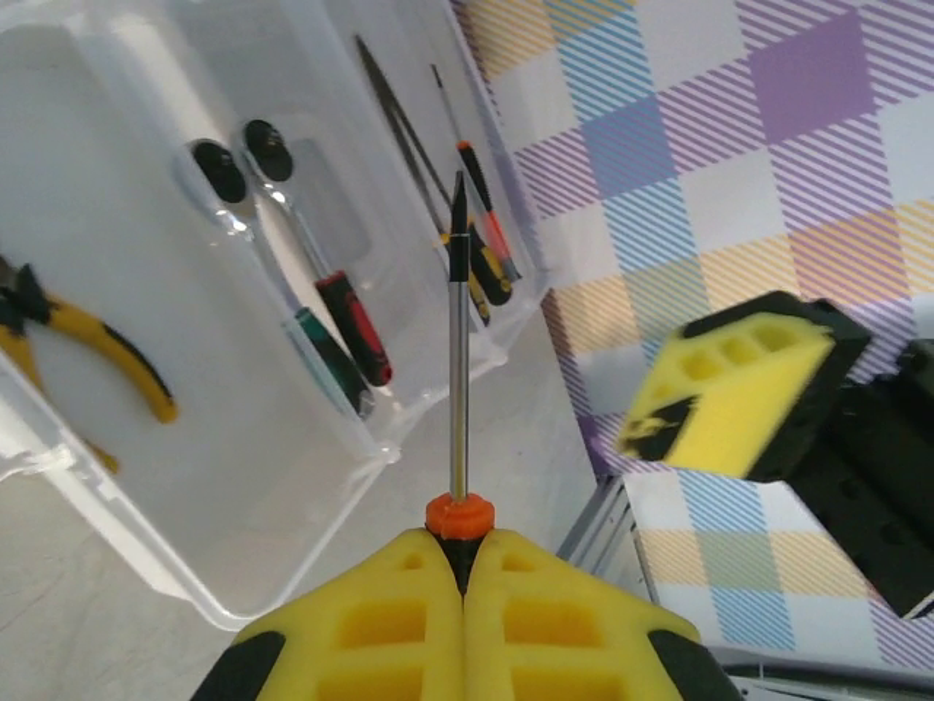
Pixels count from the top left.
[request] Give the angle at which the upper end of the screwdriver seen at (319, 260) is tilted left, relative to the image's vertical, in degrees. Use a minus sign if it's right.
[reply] 28
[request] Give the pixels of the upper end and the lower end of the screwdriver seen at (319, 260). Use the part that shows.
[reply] (245, 123) and (386, 383)
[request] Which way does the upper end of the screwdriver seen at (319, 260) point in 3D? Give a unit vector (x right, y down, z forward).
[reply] (-0.42, -0.86, -0.30)
